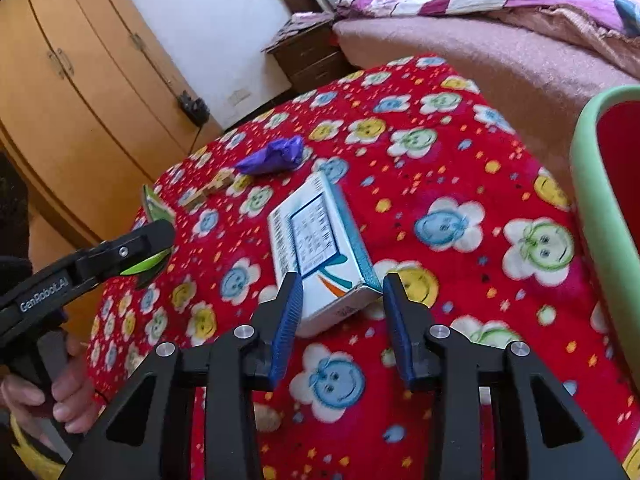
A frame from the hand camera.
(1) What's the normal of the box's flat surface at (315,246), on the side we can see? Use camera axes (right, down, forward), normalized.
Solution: x=-0.58, y=-0.44, z=-0.68
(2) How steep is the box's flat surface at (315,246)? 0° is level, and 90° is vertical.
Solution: 8 deg
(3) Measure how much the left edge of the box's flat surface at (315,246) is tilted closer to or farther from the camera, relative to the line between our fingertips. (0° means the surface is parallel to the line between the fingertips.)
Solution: 32 deg farther
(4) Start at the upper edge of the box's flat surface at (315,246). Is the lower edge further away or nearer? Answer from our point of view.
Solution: Nearer
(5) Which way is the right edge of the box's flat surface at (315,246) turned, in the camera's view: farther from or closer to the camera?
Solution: Closer
